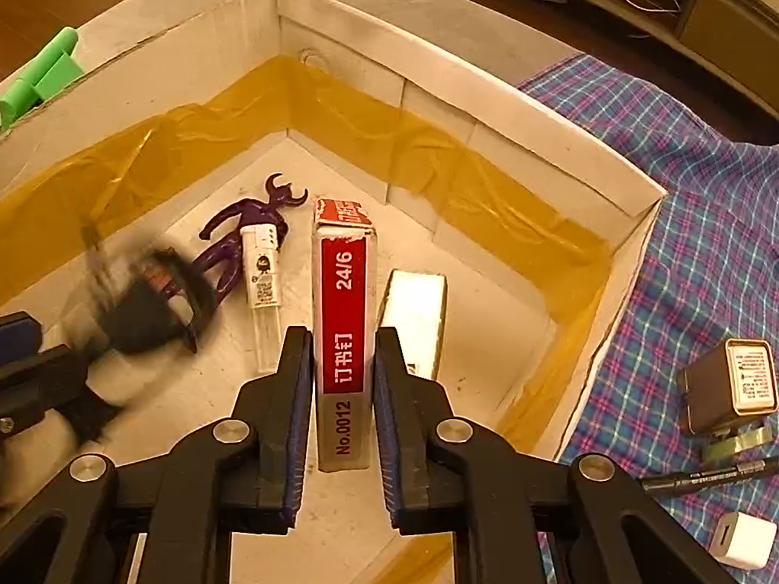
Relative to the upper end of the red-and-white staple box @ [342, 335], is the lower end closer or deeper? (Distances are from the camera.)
Deeper.
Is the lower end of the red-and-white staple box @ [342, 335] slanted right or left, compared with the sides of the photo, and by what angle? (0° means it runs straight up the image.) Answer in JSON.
{"direction": "none", "degrees": 0}
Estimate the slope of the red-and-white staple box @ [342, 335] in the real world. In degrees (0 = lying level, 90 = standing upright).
47 deg.
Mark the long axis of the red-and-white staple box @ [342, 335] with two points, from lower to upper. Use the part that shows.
[343, 473] and [341, 197]
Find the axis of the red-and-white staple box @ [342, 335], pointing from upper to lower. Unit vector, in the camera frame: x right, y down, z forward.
[-0.02, 0.94, 0.35]
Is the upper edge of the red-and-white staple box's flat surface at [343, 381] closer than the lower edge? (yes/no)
Yes.
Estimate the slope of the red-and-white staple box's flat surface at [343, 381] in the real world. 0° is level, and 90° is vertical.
48 deg.
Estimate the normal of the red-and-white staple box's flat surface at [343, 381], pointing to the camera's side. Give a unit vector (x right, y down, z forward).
[0.20, 0.36, -0.91]
